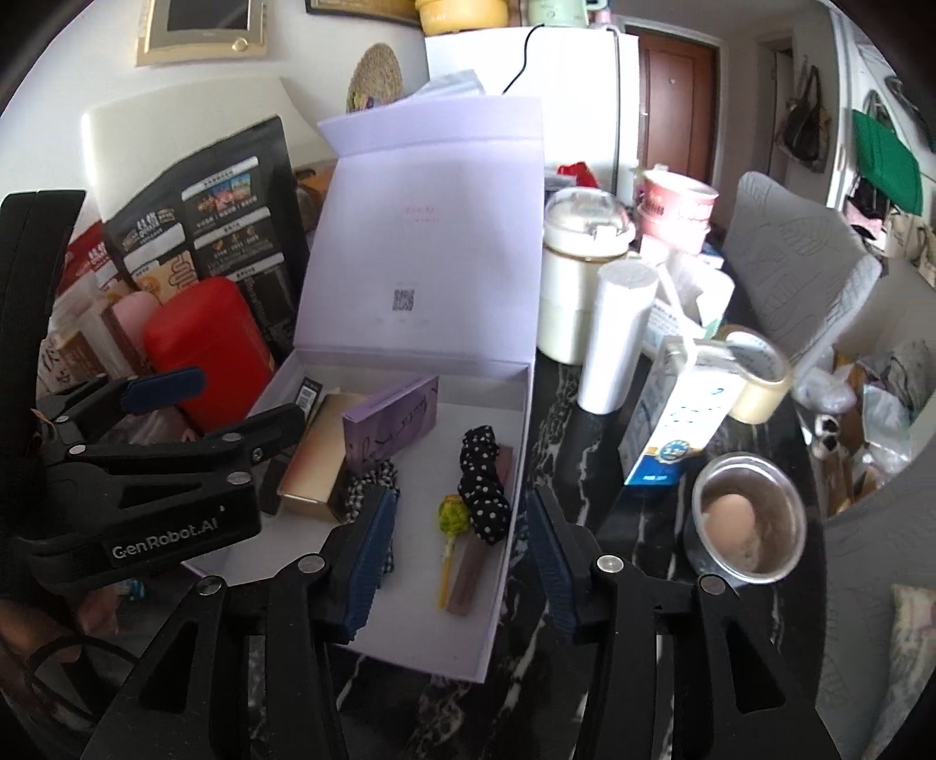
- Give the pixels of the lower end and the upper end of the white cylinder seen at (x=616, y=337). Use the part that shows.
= (x=599, y=415) and (x=628, y=259)
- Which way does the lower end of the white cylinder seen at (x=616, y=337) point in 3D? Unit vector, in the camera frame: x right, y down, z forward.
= (0.10, 0.73, 0.67)
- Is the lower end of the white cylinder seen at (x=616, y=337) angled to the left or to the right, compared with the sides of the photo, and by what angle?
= 11 degrees left
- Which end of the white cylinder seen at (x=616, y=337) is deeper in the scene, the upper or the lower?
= lower
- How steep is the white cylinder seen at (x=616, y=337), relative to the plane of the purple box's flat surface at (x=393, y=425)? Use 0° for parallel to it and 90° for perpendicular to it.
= 2 degrees
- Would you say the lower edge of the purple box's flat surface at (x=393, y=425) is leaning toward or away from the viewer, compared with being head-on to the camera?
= away
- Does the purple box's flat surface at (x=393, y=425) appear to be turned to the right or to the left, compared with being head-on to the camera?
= right
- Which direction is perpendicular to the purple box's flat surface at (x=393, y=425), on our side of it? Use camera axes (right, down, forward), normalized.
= (0.82, 0.35, -0.45)
